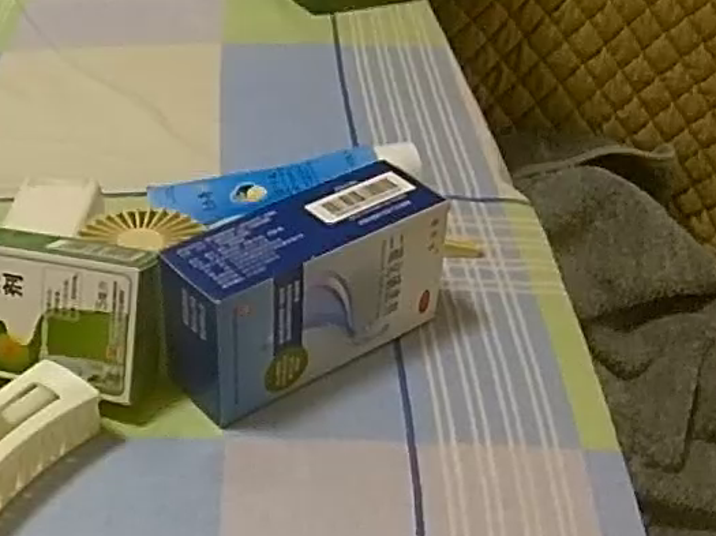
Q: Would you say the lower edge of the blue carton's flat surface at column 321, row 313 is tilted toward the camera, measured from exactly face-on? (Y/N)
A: N
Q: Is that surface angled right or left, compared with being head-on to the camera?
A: Right.
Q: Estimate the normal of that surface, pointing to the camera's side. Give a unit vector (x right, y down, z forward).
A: [0.66, 0.47, -0.59]
